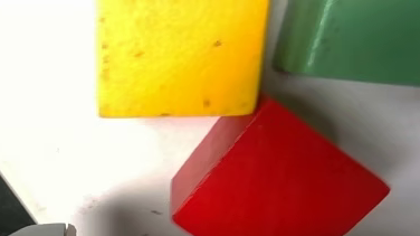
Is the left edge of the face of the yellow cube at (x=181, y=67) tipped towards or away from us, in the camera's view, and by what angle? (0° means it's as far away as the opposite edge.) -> 3° towards us
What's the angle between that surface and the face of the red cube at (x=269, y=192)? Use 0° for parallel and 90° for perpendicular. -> 2°
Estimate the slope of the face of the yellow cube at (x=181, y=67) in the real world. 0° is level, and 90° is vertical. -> 2°
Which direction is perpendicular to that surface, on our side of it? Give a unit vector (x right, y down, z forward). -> [0.10, 0.16, -0.98]
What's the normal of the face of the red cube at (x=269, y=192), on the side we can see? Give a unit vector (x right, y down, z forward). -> [0.10, 0.13, -0.99]
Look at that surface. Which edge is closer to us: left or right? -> the left edge
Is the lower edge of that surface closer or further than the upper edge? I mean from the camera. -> further
